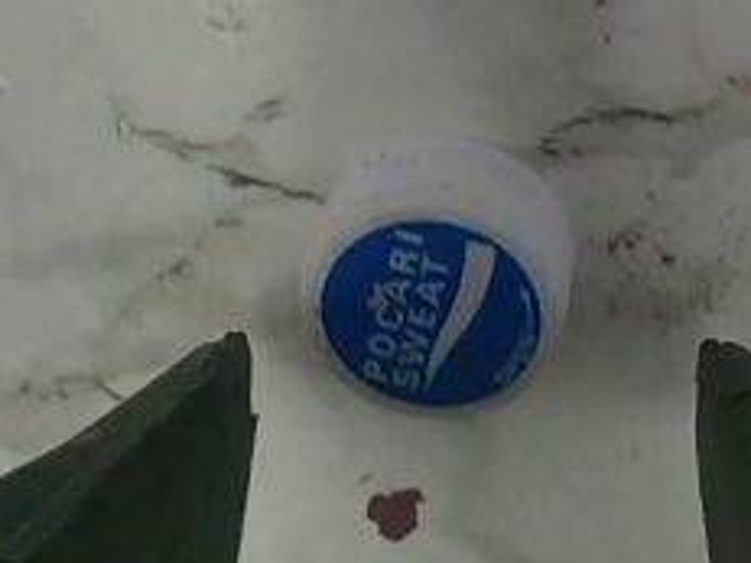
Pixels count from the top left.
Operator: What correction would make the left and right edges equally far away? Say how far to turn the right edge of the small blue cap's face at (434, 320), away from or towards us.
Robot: Turn it 8° away from us.
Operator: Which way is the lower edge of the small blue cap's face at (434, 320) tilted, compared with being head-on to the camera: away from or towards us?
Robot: Away.
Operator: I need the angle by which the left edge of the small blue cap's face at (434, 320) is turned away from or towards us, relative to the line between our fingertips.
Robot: 3° away.
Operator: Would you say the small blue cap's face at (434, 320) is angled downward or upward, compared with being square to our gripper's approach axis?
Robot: Up.
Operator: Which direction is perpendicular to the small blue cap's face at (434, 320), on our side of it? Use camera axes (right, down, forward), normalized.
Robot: x=-0.16, y=0.49, z=-0.86
